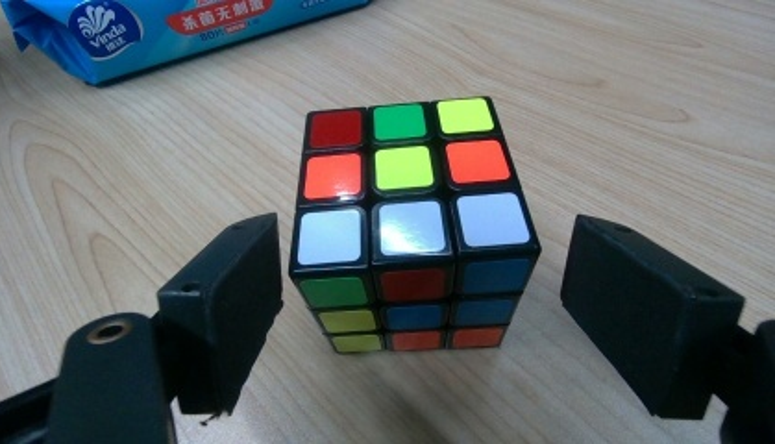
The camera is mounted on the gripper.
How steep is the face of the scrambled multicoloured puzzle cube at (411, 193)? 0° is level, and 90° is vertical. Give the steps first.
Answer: Normal (right, down, forward): (-0.08, -0.53, -0.85)
Up: (-0.07, -0.59, -0.80)
Result: 4 deg
